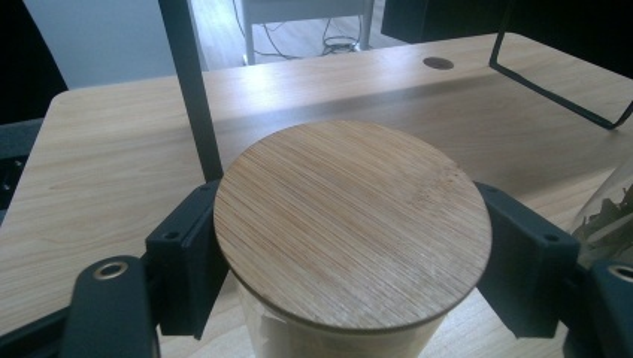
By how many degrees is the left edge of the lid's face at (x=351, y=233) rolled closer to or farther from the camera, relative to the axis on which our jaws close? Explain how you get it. Normal (right, down, forward): x=0.04, y=-0.70, z=-0.71
Line between the fingertips: x=1.00, y=0.00, z=0.00
Result: Closer by 2°.
